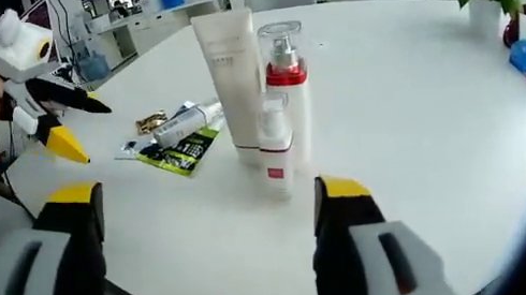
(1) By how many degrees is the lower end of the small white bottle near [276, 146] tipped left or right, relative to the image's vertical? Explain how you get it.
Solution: Ends: lower [280, 199]; upper [269, 93]
Result: 6° right
